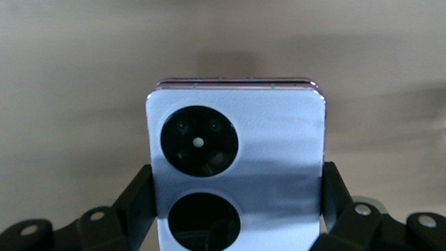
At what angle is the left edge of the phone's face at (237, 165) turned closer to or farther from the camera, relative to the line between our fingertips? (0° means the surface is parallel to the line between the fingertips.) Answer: 2° farther.
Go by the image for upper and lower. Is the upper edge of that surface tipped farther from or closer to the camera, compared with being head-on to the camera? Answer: Closer.
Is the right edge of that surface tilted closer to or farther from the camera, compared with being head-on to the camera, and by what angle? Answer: 6° closer.
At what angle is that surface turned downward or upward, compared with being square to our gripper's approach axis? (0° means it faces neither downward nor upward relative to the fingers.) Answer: 5° down.
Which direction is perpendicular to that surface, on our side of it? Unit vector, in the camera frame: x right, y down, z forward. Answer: (-0.14, 0.40, -0.91)
